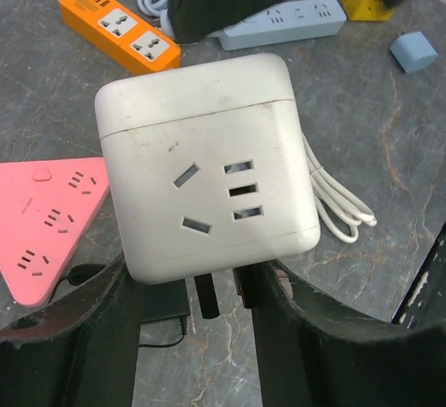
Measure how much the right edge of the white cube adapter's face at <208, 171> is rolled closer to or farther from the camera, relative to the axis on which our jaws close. Farther by 2°.
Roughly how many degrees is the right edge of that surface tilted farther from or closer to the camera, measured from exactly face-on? Farther by 3°.
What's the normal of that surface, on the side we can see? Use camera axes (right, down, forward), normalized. (0.10, 0.00, -1.00)
